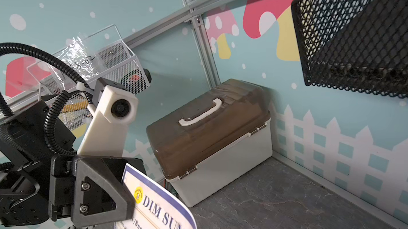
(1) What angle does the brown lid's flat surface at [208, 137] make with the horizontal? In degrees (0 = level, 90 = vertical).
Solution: 82 degrees
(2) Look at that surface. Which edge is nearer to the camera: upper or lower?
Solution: upper
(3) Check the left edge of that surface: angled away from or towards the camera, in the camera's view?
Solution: towards
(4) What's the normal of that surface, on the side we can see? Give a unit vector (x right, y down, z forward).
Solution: (0.36, 0.16, -0.92)
